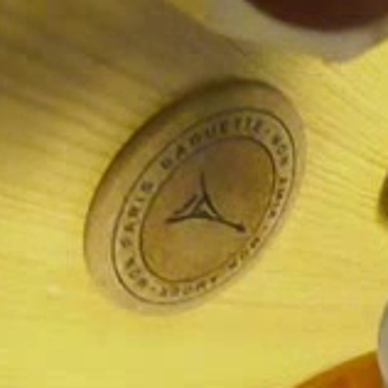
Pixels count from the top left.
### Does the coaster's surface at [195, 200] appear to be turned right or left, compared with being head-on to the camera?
Right.

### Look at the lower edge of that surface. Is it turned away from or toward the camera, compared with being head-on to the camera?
Away.

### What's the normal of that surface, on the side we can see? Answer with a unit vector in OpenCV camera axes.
(0.66, 0.44, -0.61)

